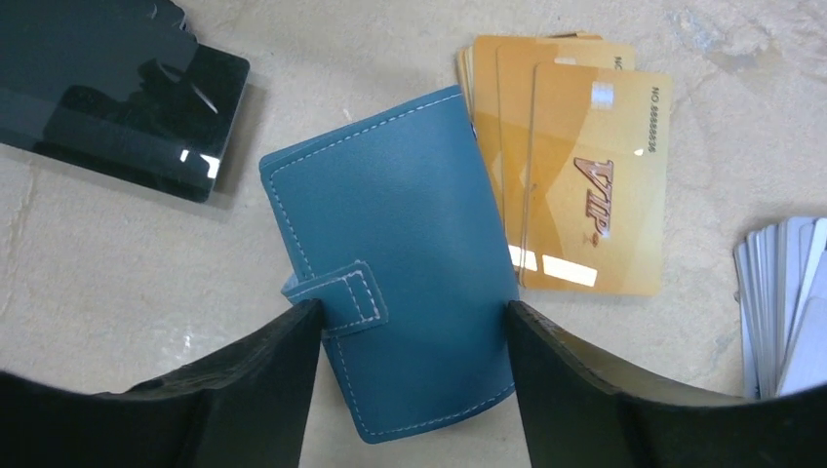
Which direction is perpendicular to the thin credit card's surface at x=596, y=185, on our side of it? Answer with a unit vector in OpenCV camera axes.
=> (0.06, -0.01, -1.00)
